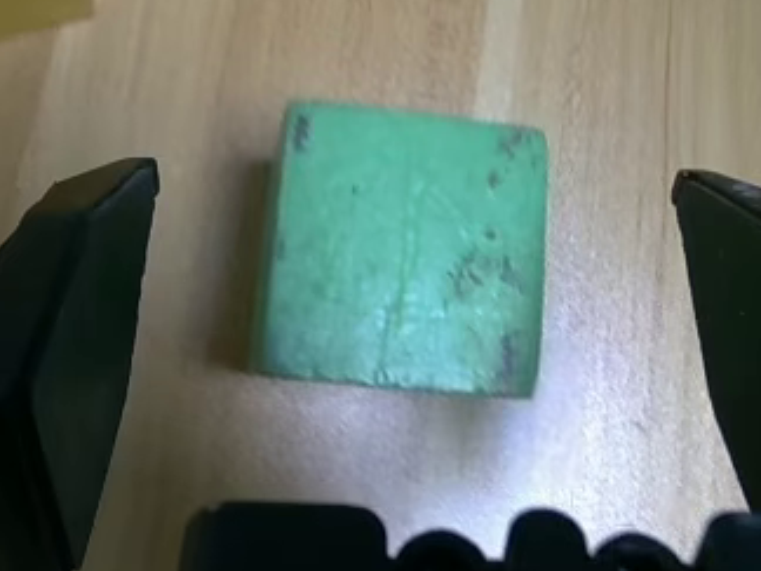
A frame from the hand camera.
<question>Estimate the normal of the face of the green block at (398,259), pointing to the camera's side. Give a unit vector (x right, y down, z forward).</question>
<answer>(0.19, -0.10, -0.98)</answer>
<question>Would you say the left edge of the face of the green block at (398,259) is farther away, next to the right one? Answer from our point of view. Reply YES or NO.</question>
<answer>NO</answer>
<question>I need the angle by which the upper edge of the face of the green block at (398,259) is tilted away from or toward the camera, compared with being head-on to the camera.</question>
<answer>8° away</answer>
